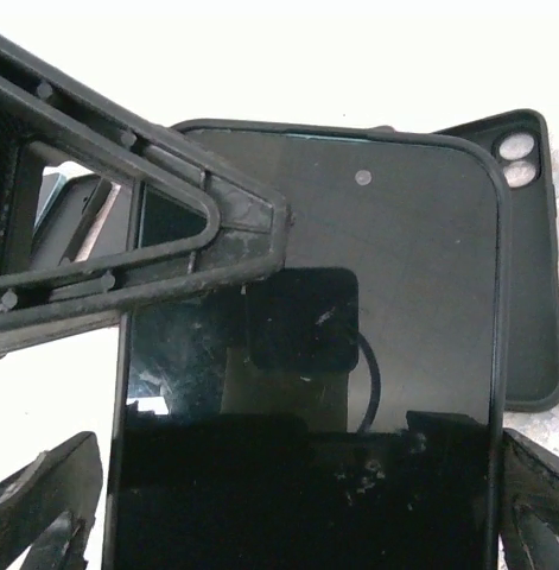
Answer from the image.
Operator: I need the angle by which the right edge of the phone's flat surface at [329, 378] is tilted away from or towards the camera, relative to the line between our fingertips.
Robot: 0 degrees
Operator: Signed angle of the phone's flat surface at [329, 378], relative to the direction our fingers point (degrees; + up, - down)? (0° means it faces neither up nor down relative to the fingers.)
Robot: 32
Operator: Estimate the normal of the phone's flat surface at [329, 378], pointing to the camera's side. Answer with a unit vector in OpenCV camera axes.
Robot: x=-0.03, y=-0.11, z=-0.99
